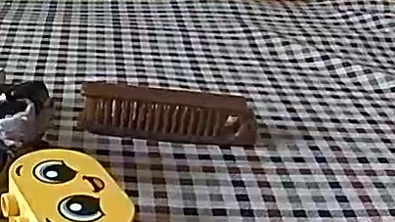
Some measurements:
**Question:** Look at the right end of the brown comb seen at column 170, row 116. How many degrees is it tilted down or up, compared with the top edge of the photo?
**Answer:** Down by 6 deg

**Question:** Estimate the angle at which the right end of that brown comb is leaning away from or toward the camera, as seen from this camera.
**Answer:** Away by 5 deg

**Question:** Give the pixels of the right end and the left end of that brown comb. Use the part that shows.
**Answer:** column 259, row 125 and column 79, row 106

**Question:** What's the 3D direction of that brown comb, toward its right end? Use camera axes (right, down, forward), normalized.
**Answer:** [0.99, 0.10, 0.12]

